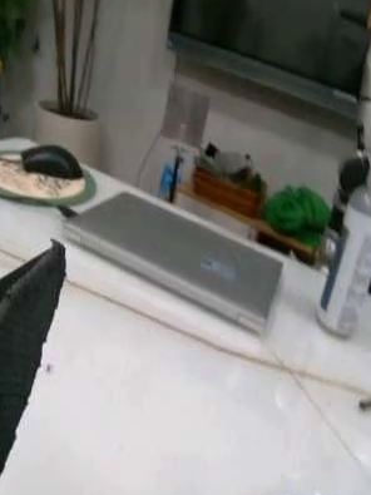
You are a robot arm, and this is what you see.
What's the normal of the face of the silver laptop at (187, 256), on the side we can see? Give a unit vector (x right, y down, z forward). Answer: [0.22, -0.90, -0.37]
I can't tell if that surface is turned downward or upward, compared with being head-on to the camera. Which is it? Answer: up
